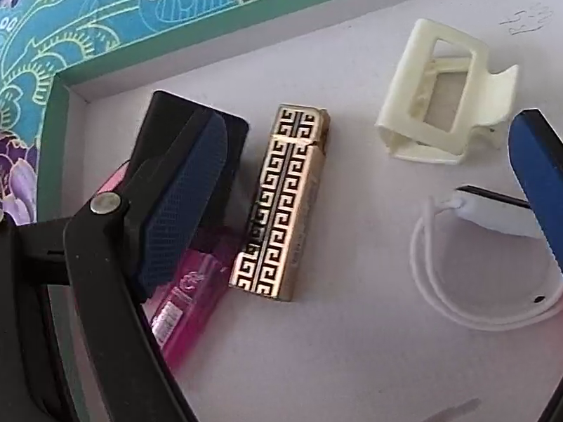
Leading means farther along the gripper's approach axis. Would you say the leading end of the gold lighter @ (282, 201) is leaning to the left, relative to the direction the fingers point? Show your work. Ends: upper (304, 103); lower (262, 297)
Axis, lower to upper (right, down, forward): (0.21, -0.96, 0.16)
Fingers: (0.16, -0.68, 0.72)
Result: No
